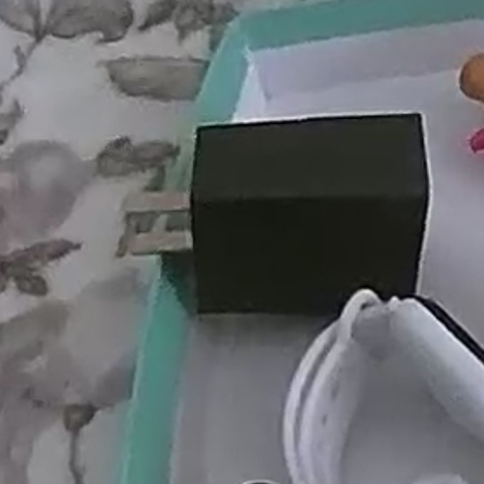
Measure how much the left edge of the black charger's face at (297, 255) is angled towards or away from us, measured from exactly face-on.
5 deg away
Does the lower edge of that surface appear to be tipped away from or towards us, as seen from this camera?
away
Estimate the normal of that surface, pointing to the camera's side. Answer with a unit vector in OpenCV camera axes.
x=-0.10, y=0.67, z=-0.74
